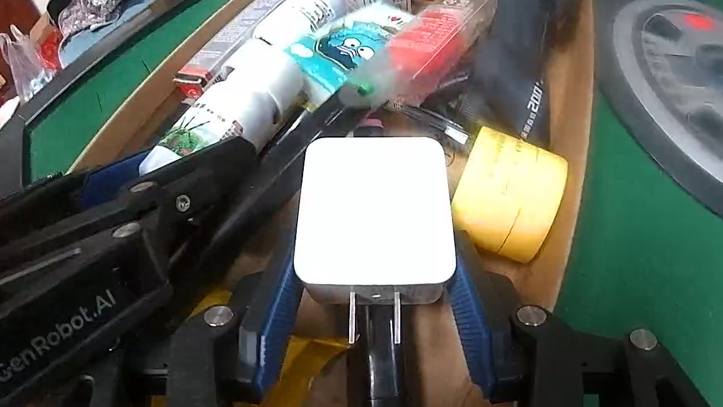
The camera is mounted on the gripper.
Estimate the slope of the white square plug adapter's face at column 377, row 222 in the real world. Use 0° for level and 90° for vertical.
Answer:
7°
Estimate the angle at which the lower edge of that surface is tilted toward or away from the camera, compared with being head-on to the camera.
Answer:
26° toward the camera
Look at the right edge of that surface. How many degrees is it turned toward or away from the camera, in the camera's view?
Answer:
2° toward the camera
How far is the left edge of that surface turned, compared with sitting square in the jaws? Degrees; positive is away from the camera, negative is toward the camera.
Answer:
2
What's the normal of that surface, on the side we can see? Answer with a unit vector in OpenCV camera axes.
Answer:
(-0.06, -0.48, -0.87)
